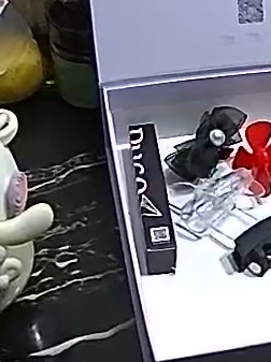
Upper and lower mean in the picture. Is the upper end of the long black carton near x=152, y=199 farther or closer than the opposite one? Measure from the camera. Farther
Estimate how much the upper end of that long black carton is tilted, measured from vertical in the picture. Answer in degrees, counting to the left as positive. 7
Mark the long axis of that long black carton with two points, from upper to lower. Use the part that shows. x=142, y=123 and x=162, y=274
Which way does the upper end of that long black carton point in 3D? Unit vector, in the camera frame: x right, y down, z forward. [-0.08, -0.72, 0.69]
